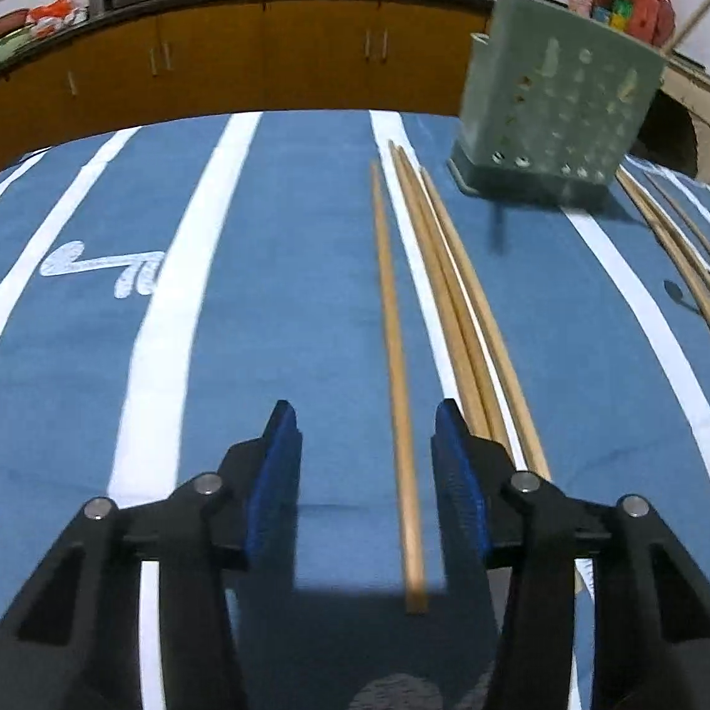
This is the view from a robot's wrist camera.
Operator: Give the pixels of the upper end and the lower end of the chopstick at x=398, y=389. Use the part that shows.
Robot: x=374, y=162 and x=416, y=614
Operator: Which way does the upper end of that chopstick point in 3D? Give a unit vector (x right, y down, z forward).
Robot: x=-0.02, y=-0.82, z=0.57
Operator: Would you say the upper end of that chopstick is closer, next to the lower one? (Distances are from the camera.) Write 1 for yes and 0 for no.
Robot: 0
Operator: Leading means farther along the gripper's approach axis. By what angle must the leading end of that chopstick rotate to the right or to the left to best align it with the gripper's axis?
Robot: turn it to the right by 2°
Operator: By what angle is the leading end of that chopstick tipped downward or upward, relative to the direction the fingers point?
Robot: upward by 34°
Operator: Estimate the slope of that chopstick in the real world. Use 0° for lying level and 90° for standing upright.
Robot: 0°
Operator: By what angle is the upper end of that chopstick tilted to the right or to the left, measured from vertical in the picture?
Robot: to the left by 5°
